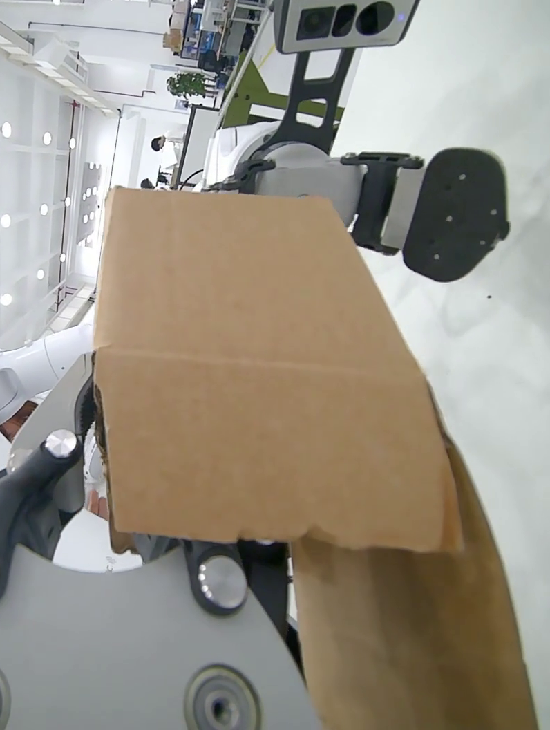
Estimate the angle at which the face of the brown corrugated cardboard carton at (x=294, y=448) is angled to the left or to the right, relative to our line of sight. 27 degrees right
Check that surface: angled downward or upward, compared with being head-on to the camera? Up
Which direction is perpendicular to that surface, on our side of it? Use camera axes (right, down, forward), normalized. [0.40, -0.37, -0.84]
